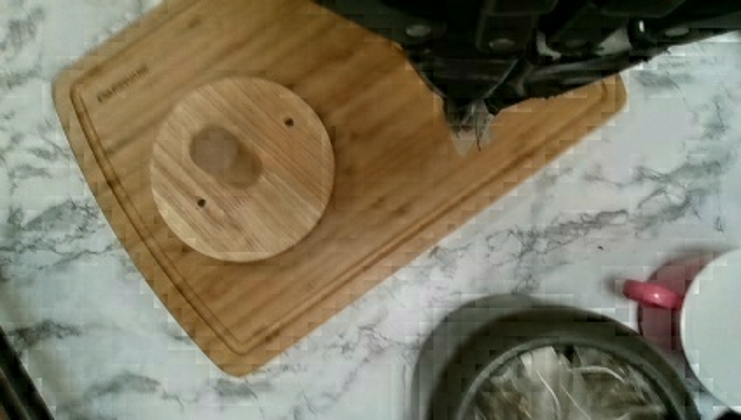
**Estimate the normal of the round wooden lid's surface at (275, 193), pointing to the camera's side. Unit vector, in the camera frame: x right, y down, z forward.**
[-0.03, -0.10, -0.99]

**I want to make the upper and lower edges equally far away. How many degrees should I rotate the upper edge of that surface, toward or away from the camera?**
Turn it toward the camera by 8 degrees.

